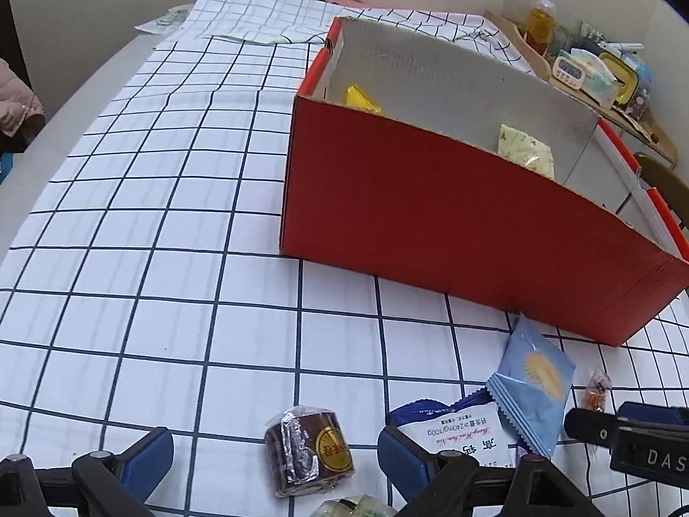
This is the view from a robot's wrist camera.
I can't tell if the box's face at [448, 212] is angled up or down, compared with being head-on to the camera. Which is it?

Down.

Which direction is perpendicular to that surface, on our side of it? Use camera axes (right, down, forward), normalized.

x=-0.14, y=0.76, z=-0.63

